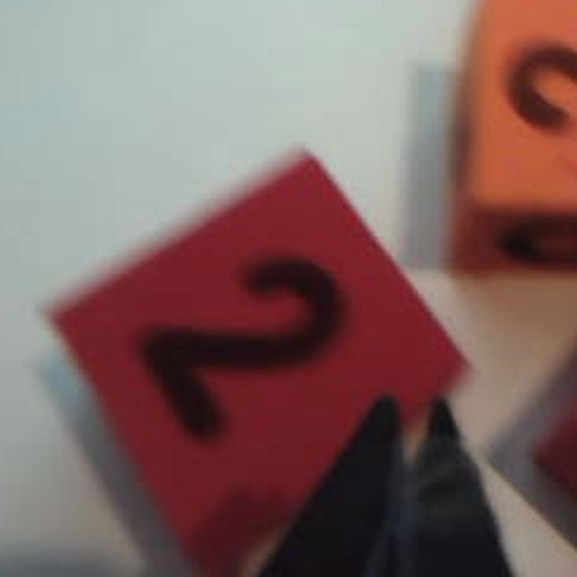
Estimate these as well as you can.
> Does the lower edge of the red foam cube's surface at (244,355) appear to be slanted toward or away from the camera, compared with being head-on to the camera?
toward
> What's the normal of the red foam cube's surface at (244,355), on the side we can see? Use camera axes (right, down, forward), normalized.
x=-0.01, y=-0.26, z=-0.97
